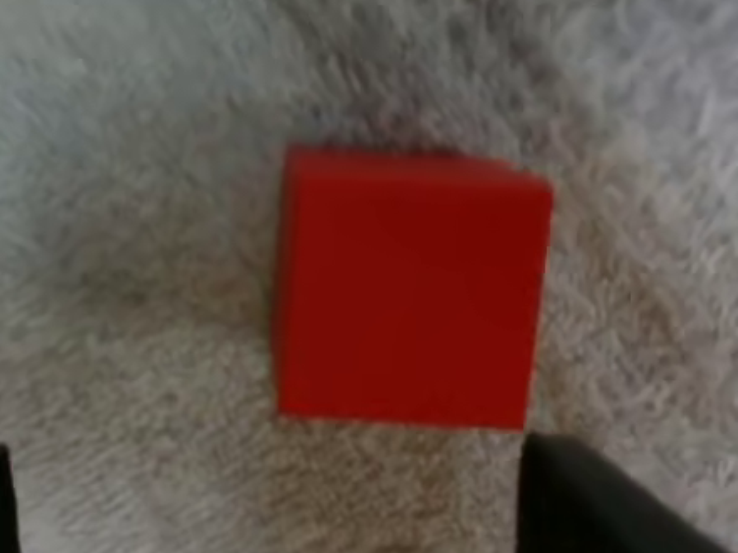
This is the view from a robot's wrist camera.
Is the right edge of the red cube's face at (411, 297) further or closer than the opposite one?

further

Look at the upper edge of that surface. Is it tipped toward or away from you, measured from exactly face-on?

toward

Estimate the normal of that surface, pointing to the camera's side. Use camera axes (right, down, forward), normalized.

(0.10, 0.24, -0.97)

